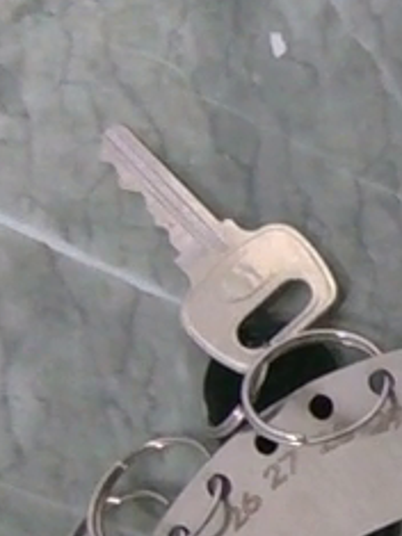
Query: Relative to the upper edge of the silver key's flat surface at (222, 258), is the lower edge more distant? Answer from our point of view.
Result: no
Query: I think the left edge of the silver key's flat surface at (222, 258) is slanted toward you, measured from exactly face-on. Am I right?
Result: no
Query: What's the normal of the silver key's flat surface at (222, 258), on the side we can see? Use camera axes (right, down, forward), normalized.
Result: [-0.54, -0.11, -0.83]
